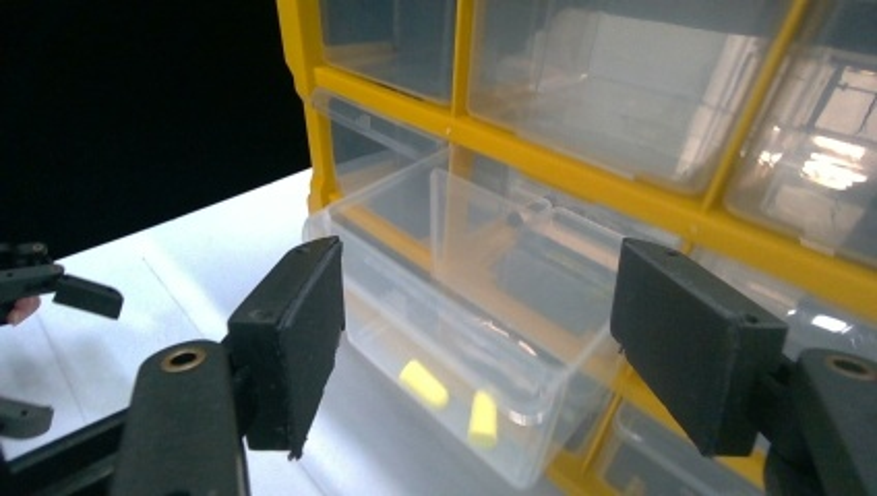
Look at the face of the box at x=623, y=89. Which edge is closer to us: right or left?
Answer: right
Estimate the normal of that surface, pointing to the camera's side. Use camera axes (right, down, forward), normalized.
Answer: (-0.67, 0.37, -0.65)
